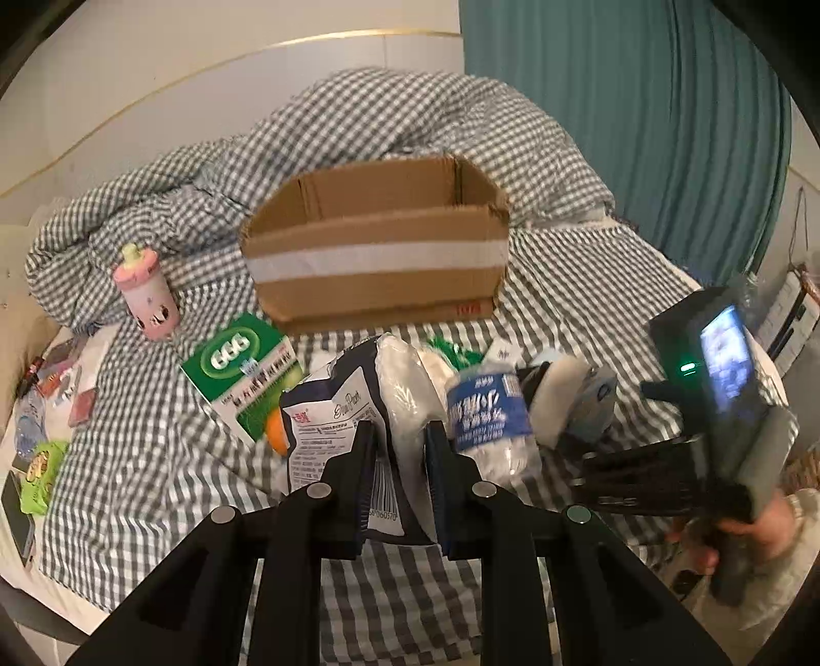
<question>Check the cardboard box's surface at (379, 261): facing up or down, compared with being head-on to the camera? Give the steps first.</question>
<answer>Normal (right, down, forward): [0.09, 0.67, -0.74]
Result: Down.</answer>
